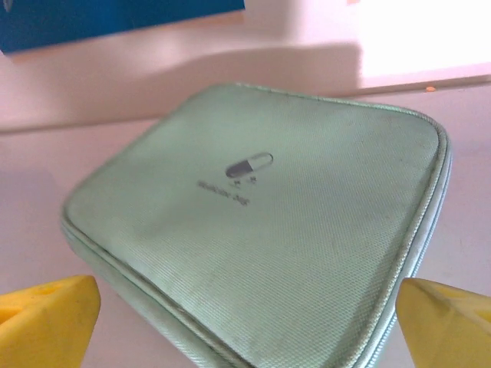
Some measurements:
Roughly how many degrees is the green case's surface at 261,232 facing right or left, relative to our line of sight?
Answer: Left by 13°.
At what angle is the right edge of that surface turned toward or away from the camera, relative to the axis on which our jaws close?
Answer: Toward by 13°.
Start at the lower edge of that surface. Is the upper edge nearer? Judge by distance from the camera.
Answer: Nope.
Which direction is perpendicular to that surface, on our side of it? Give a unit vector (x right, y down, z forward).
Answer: [-0.22, -0.68, -0.70]
